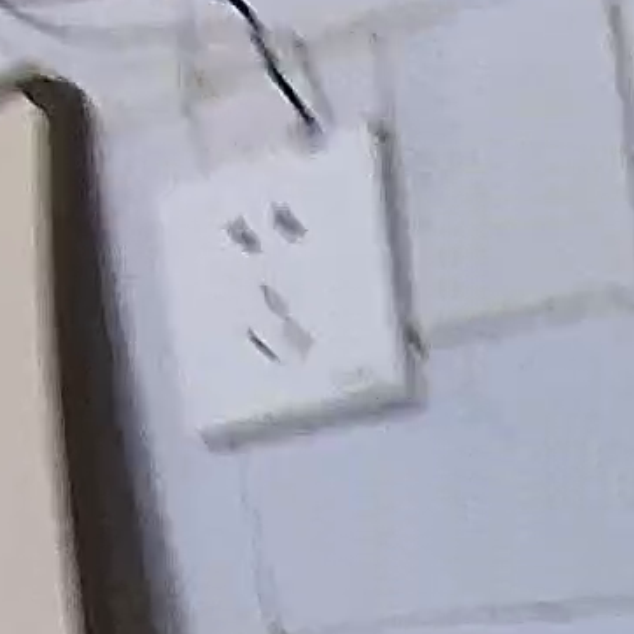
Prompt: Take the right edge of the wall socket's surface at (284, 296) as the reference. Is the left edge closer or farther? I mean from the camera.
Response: farther

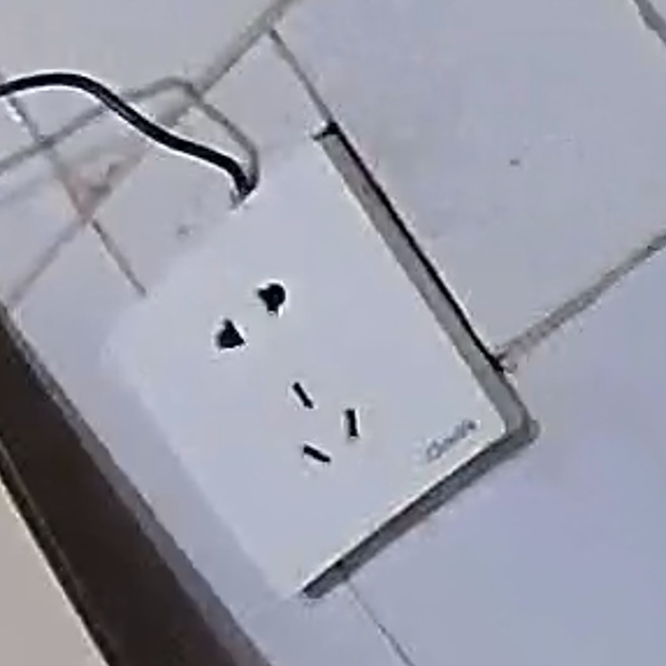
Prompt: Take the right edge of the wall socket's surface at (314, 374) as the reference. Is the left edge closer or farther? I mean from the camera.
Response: farther

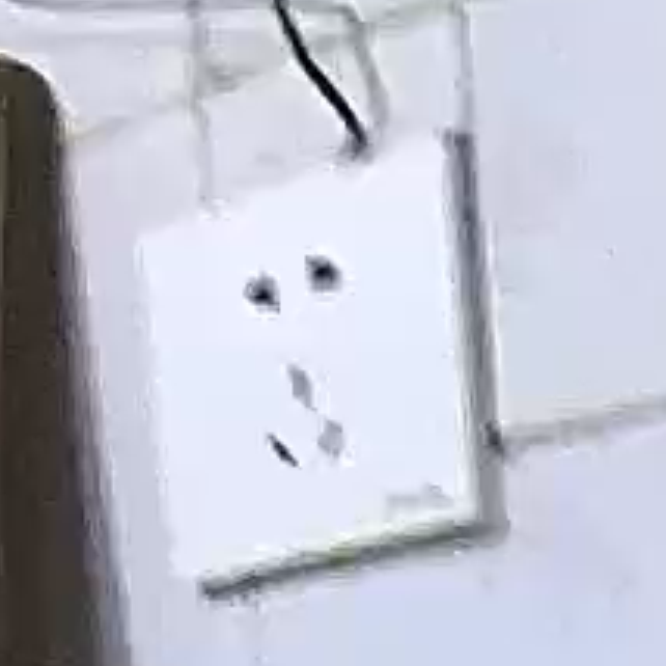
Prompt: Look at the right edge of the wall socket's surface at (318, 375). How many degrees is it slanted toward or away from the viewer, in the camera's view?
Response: 40 degrees toward the viewer

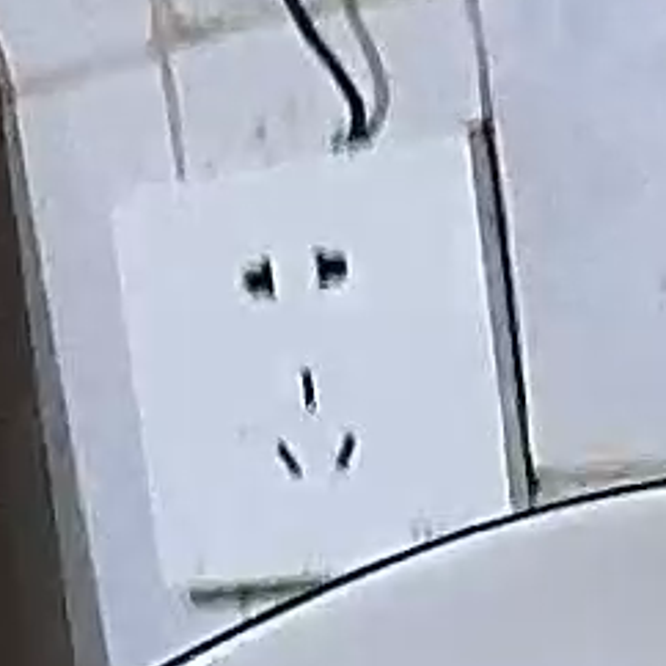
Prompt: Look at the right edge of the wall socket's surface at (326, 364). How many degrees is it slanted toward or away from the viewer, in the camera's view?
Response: 31 degrees toward the viewer

